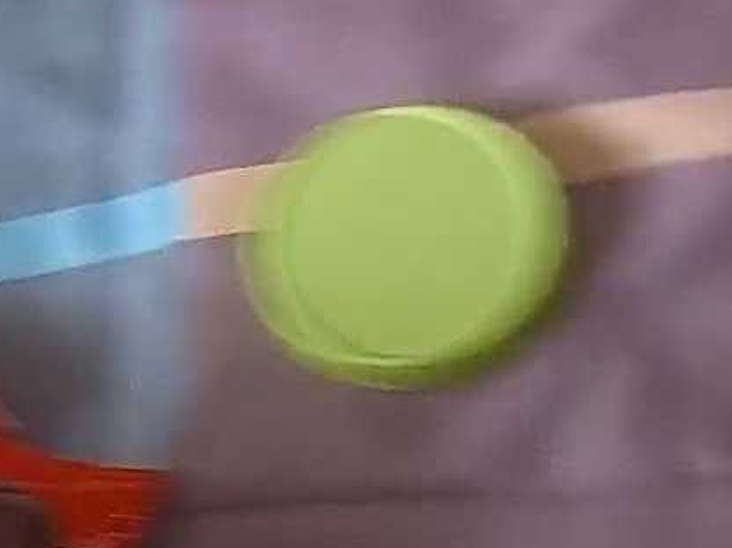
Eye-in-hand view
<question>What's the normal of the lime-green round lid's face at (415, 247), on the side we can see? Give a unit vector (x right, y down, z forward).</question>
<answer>(-0.24, -0.41, -0.88)</answer>
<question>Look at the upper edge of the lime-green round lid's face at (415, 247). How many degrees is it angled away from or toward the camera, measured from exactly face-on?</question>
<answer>away from the camera by 26°</answer>
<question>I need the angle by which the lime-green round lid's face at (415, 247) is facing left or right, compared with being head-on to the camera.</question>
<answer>left by 12°</answer>
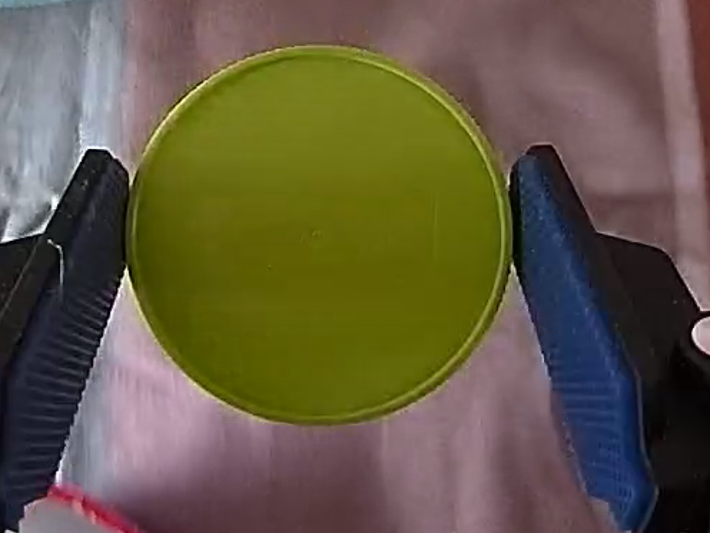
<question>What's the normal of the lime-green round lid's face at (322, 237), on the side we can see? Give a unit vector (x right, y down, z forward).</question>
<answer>(-0.05, 0.06, -1.00)</answer>
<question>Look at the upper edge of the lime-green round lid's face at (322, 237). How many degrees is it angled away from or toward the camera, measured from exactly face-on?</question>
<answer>toward the camera by 1°</answer>
